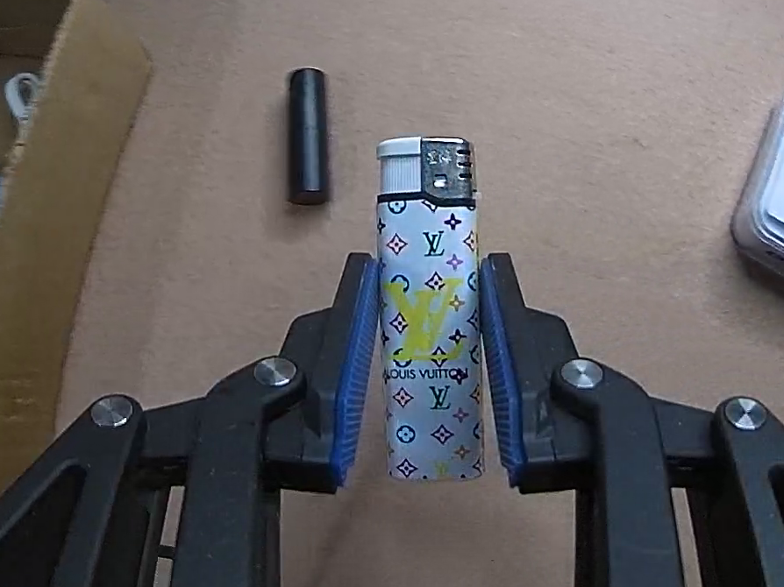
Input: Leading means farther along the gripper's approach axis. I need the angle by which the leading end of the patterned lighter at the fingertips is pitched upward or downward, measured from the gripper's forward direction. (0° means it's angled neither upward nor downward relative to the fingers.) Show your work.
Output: Ends: upper <424, 136>; lower <435, 480>
Axis, lower to upper (right, down, forward): (-0.02, -1.00, 0.01)
Fingers: (0.06, -0.53, 0.85)
Result: upward by 57°
